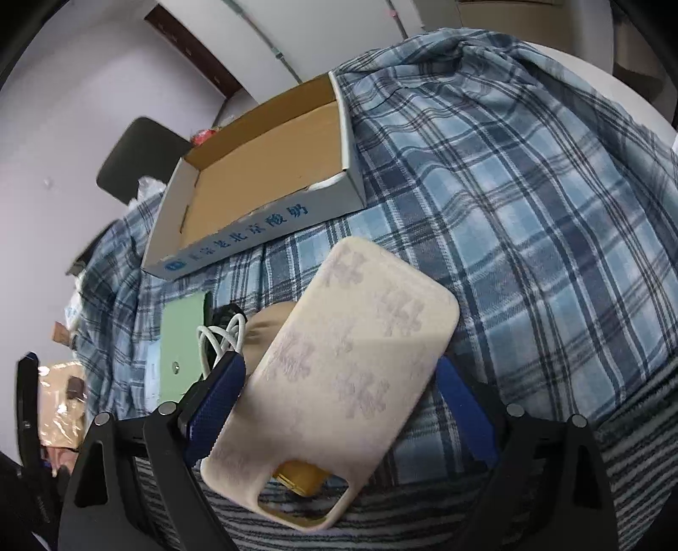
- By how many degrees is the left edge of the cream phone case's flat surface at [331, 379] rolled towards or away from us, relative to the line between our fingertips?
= 4° towards
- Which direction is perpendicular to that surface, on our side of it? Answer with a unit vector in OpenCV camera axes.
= (0.08, -0.29, -0.95)
